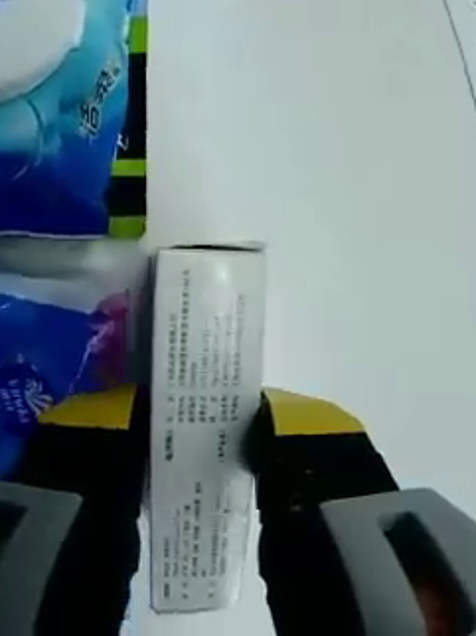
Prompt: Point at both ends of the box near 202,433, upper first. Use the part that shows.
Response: 210,246 and 193,613

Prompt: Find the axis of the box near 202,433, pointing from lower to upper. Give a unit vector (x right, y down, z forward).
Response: (0.04, -0.99, -0.10)

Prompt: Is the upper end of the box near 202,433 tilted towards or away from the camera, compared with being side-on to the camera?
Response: Towards.

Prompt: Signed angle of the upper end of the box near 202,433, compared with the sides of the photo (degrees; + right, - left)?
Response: 3

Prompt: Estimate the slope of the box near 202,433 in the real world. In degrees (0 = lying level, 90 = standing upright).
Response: 1 degree.

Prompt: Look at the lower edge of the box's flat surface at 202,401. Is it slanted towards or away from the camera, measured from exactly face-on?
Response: Away.

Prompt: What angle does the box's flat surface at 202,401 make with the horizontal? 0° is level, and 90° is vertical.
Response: 4 degrees.

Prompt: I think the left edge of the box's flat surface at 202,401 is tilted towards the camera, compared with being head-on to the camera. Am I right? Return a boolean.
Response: True

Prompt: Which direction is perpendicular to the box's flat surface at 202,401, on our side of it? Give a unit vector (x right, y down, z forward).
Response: (0.24, 0.08, -0.97)

